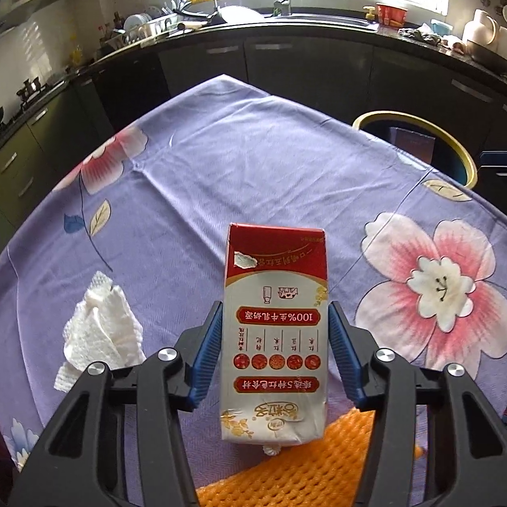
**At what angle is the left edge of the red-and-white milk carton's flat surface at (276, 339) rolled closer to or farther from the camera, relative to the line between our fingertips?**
3 degrees closer.

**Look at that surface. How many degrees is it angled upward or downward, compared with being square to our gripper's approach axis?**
35 degrees up.

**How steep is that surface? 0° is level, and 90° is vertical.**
14 degrees.

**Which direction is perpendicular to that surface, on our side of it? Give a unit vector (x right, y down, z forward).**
(-0.02, -0.31, -0.95)

